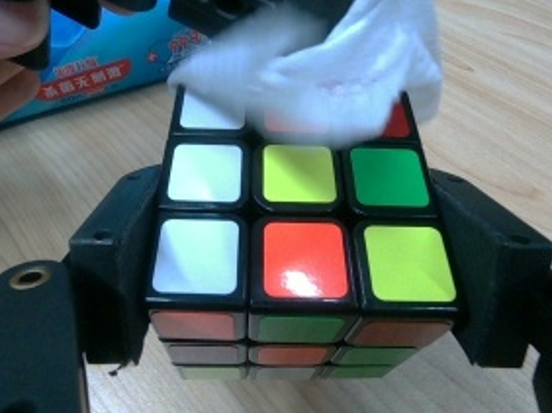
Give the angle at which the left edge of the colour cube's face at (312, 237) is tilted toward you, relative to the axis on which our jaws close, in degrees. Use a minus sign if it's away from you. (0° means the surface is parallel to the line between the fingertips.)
1
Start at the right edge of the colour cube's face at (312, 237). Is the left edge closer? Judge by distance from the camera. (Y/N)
Y
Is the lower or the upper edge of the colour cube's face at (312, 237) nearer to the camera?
lower
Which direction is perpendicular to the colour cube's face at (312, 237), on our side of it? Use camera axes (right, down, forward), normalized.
[0.09, -0.47, -0.88]
